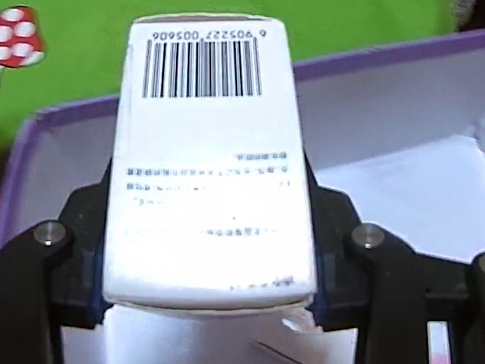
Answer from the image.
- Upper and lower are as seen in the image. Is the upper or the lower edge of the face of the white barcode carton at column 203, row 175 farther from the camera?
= the upper edge
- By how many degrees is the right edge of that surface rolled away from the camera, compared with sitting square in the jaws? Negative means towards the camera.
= -1
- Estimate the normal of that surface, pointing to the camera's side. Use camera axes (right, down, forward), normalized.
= [0.05, -0.33, -0.94]
